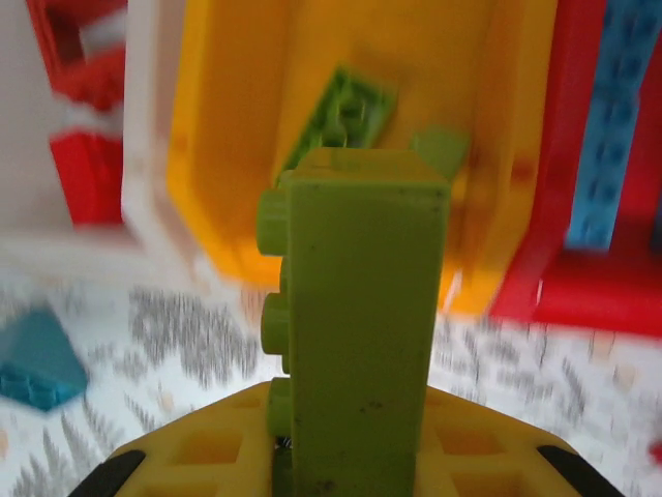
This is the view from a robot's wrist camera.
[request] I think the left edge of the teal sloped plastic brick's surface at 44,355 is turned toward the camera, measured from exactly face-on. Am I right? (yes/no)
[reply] yes
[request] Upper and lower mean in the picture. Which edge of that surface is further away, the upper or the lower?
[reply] the upper edge
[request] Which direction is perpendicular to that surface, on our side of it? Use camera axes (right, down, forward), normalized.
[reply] x=0.85, y=-0.49, z=-0.21
